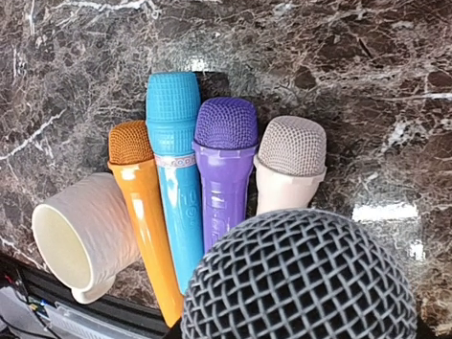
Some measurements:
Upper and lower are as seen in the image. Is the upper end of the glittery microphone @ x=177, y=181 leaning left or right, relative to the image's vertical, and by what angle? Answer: 7 degrees left
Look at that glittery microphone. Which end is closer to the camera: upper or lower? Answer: the upper end
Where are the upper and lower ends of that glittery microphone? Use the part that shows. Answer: x=169, y=72 and x=194, y=290
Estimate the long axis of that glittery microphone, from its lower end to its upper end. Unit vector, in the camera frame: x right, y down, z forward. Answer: (-0.04, -0.93, -0.37)
